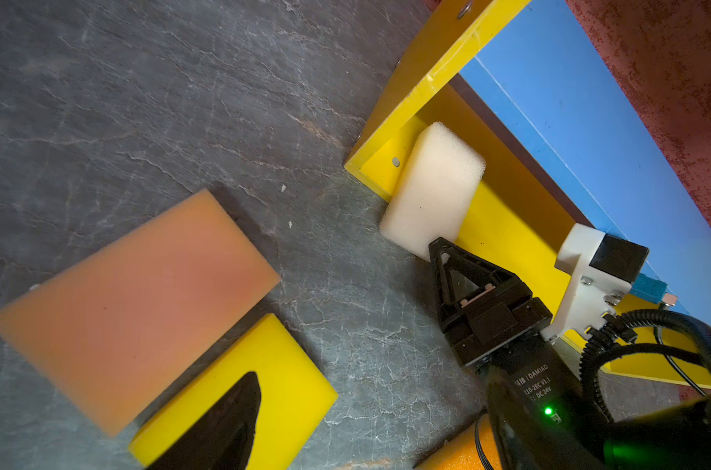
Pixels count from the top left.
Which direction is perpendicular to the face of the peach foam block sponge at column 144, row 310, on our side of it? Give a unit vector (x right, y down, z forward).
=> [0.47, -0.22, -0.86]
